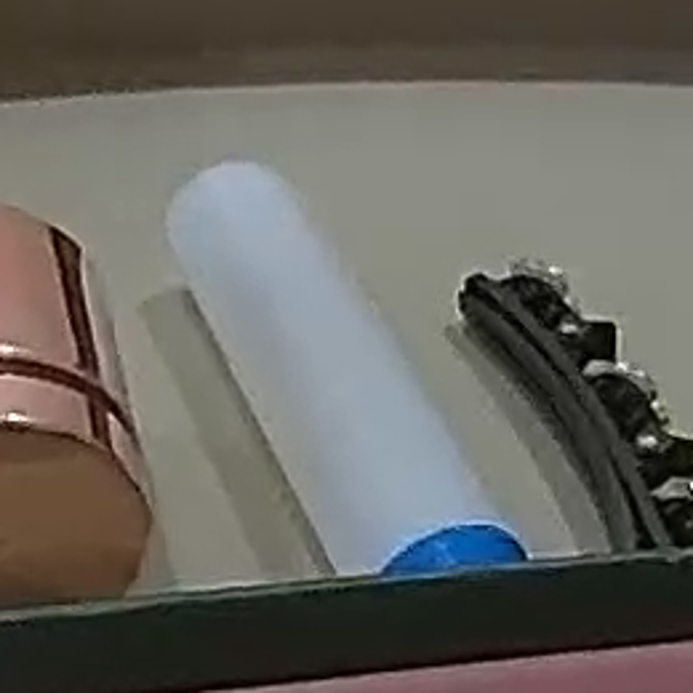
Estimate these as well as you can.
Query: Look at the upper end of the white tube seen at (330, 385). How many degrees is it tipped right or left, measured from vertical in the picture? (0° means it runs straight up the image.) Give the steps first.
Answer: Ends: upper (198, 173); lower (457, 601)
Result: 31° left
